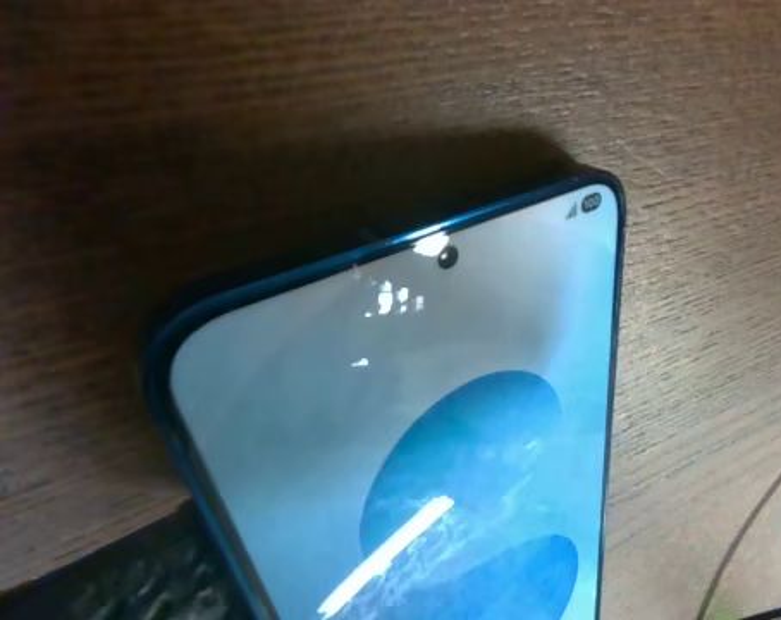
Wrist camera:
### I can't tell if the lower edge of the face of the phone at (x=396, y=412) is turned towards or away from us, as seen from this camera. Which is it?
Away from us.

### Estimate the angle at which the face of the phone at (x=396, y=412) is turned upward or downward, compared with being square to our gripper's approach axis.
Downward by 1 degree.

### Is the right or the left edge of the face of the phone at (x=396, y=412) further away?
The right edge.

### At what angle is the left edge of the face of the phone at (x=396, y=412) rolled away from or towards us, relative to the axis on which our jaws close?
Towards us by 38 degrees.

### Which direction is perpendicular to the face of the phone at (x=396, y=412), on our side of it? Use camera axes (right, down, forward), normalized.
x=0.39, y=0.37, z=-0.84

